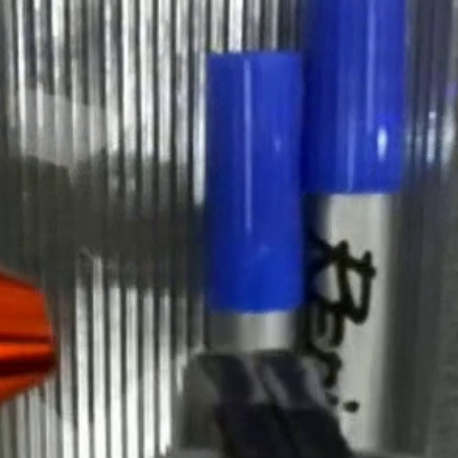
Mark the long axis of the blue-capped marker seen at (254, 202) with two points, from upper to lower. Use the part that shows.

(254, 51) and (254, 349)

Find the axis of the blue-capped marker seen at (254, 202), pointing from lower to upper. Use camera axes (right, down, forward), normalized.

(-0.01, -0.99, -0.10)

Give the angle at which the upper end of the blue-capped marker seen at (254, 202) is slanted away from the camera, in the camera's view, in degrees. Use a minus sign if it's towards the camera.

-5

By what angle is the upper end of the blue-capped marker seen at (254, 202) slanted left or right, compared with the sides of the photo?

0°

